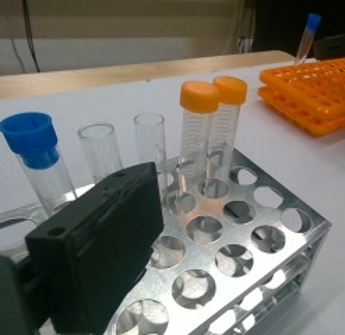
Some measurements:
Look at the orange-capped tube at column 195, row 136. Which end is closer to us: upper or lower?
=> Upper
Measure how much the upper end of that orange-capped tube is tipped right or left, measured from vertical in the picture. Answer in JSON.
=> {"direction": "right", "degrees": 5}
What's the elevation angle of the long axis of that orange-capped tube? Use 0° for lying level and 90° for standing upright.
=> 88°
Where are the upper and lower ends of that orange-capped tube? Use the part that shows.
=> column 200, row 81 and column 190, row 191
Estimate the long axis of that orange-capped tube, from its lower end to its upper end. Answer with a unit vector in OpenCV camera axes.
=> (0.03, -0.79, -0.62)
